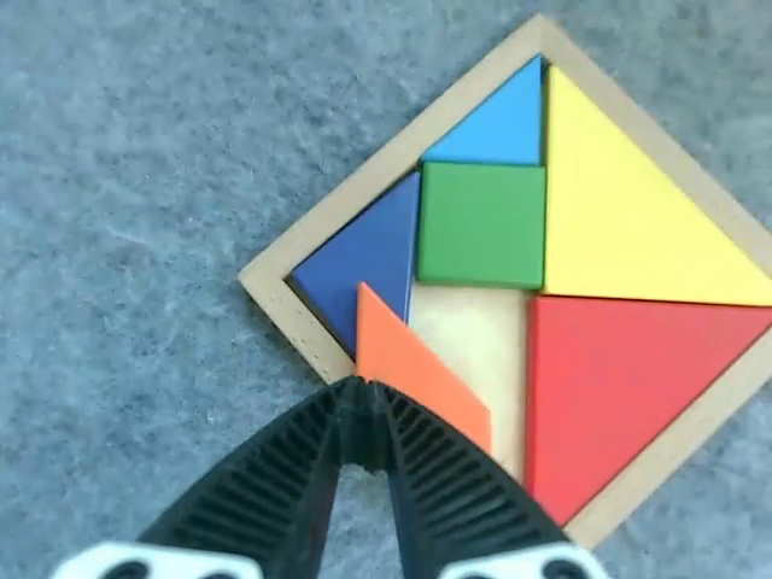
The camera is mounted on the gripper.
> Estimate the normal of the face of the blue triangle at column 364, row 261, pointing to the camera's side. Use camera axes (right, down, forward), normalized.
x=-0.02, y=-0.13, z=-0.99
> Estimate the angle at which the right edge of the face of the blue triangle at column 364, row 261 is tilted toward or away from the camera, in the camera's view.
Toward by 4°
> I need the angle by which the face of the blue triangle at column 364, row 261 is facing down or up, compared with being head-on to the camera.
Up by 10°
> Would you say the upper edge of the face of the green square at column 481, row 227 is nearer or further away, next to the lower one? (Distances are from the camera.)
Further away
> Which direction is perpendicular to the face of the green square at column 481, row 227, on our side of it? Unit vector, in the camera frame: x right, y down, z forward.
x=-0.03, y=-0.14, z=-0.99
